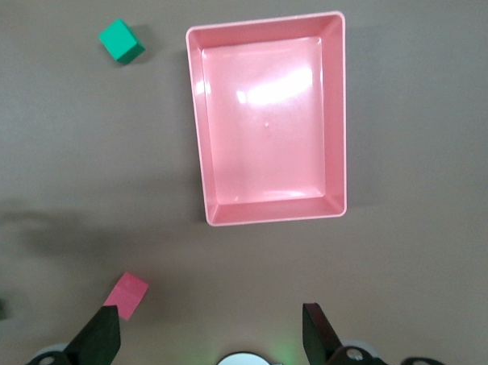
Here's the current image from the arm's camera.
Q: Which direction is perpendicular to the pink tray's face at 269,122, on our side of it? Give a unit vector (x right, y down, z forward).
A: x=-0.01, y=0.21, z=-0.98
